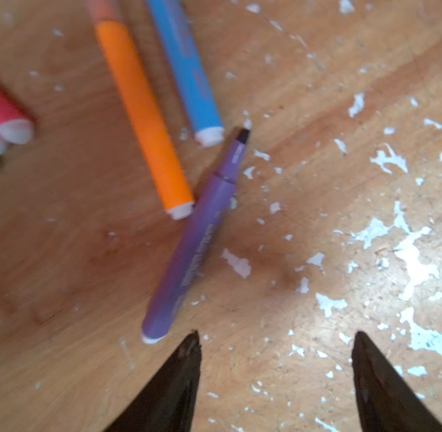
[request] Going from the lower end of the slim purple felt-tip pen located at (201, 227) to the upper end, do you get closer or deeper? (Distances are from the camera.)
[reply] closer
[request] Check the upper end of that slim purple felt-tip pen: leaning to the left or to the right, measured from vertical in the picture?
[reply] right
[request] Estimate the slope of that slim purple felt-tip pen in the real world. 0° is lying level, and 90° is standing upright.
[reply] 2°
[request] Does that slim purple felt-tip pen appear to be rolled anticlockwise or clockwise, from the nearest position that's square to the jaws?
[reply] clockwise
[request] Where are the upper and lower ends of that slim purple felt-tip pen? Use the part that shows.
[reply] (247, 129) and (147, 343)
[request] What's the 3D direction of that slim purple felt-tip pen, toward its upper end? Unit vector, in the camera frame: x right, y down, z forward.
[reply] x=0.43, y=-0.87, z=-0.23
